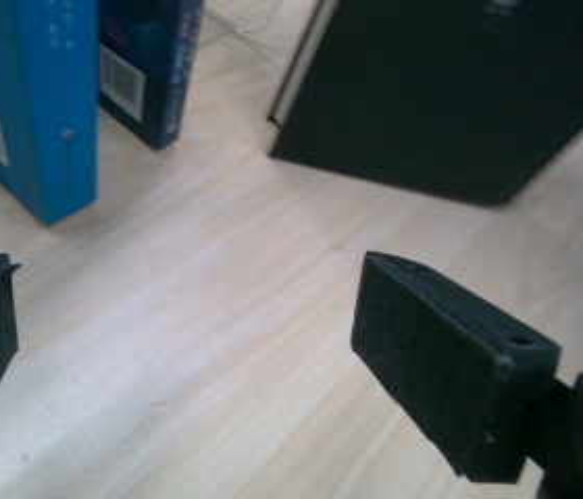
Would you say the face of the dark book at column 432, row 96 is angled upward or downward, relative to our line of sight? Downward
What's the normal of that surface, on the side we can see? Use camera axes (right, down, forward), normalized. [0.05, 0.74, -0.68]
